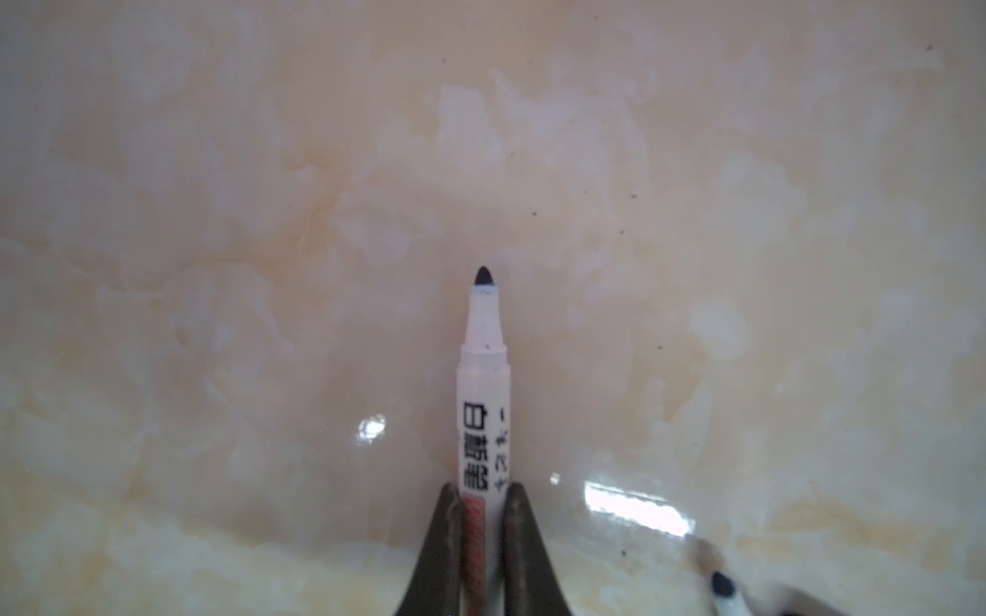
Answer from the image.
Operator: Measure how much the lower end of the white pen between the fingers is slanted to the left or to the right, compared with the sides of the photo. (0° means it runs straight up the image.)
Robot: Left by 1 deg.
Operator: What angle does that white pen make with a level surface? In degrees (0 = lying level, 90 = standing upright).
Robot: 6 deg.
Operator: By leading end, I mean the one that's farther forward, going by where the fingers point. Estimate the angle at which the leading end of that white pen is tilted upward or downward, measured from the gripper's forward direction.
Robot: Up by 64 deg.
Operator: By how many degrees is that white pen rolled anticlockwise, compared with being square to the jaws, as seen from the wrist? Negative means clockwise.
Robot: -1
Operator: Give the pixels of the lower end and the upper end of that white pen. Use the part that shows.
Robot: x=480, y=615 and x=484, y=266
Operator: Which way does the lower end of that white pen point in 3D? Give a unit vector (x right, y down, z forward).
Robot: (-0.01, 1.00, 0.01)
